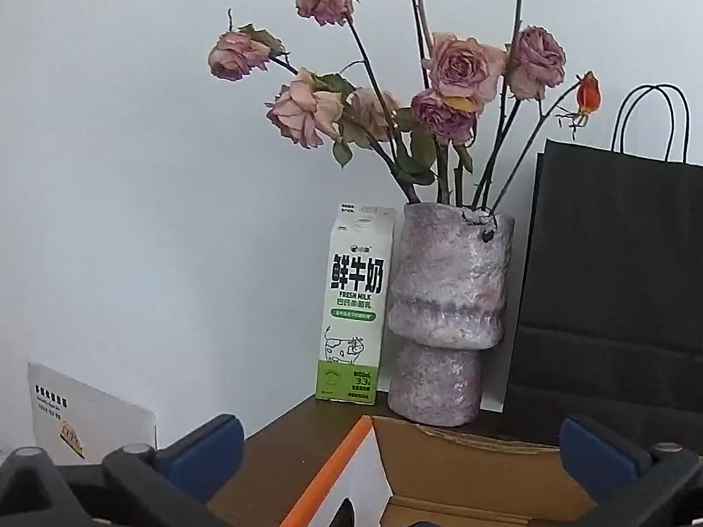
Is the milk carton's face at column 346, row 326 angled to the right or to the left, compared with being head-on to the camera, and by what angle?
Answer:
7° to the left.
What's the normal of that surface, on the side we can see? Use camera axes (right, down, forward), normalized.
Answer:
[-0.11, 0.04, -0.99]
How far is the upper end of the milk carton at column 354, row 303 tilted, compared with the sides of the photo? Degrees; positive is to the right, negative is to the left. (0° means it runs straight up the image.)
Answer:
5
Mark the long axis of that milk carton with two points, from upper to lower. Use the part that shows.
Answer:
column 364, row 205 and column 345, row 401
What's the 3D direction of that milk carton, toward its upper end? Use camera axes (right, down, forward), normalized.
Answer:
[0.10, -0.99, -0.04]
